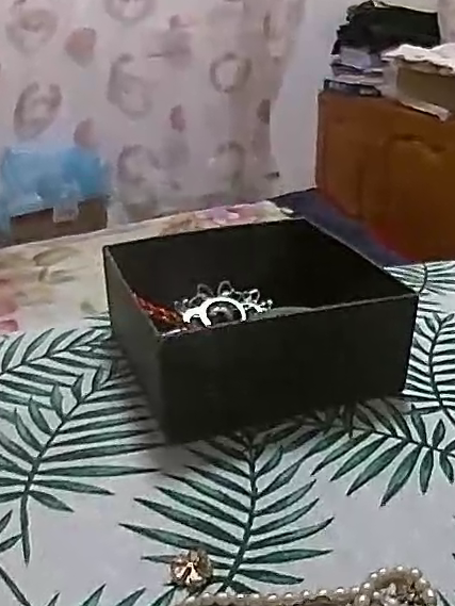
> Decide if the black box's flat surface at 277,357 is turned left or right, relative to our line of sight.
Right.
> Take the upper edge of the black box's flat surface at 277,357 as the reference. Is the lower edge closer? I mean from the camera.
No.
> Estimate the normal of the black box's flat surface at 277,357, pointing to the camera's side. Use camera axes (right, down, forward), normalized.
[0.35, 0.41, -0.84]
